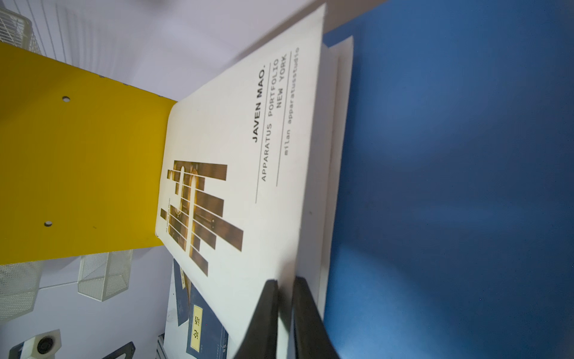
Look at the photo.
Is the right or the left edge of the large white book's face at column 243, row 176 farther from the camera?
Left
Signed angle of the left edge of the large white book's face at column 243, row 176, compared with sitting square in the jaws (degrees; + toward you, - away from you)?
-47
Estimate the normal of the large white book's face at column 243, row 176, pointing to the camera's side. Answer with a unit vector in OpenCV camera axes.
x=-0.72, y=-0.08, z=-0.69
